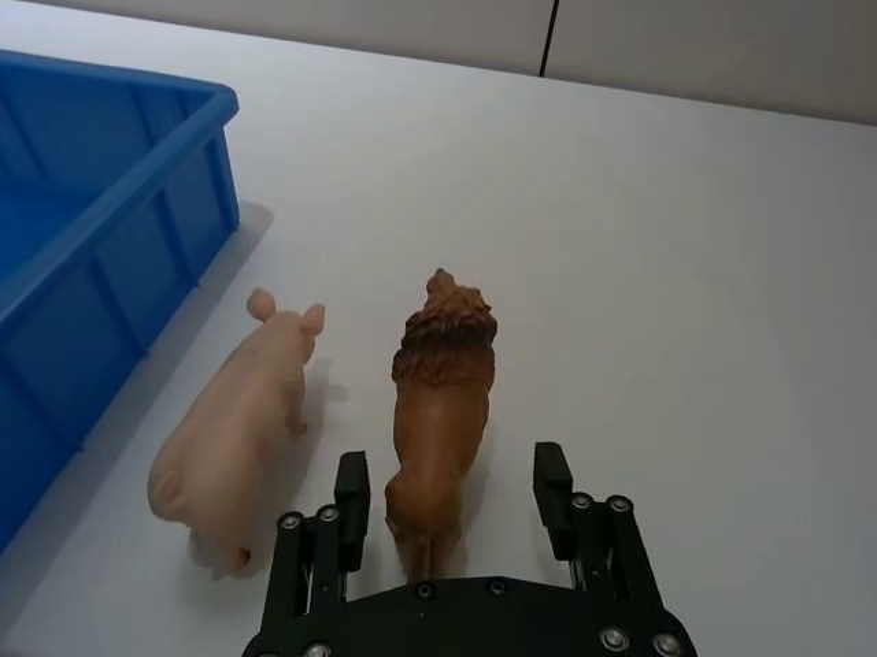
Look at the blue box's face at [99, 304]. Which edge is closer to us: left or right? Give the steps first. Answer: Normal (right, down, forward): (0.97, 0.23, 0.03)
Result: Left.
